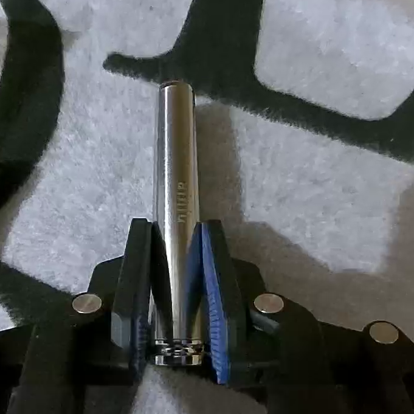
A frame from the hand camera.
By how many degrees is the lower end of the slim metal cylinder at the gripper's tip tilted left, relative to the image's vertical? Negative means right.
-1
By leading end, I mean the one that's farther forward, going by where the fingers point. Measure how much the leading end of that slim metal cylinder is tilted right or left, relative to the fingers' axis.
0°
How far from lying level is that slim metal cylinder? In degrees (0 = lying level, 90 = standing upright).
5°
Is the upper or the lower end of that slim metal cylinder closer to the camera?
the lower end
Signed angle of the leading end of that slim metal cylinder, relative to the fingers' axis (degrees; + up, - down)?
37
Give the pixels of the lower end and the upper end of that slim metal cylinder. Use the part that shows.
[178, 365] and [174, 81]
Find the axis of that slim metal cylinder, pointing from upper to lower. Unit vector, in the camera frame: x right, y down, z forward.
(0.06, 0.88, -0.48)
